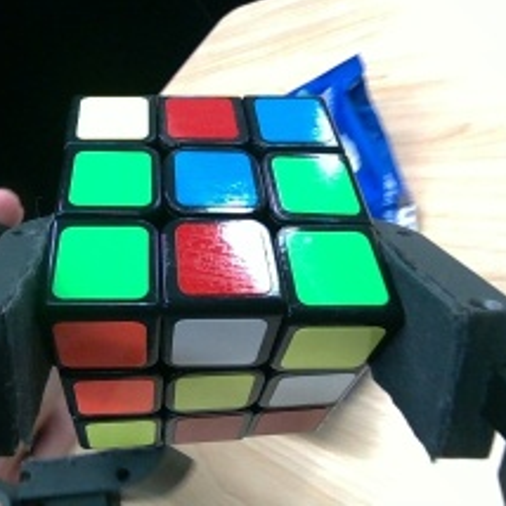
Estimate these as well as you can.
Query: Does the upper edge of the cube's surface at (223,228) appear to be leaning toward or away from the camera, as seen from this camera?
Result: away
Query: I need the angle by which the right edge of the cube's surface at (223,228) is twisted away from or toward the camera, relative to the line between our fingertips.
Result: away by 4 degrees
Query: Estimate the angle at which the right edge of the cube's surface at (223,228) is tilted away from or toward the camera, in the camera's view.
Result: away by 12 degrees
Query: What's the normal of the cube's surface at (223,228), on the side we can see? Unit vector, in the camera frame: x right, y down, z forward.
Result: [0.21, -0.56, -0.80]
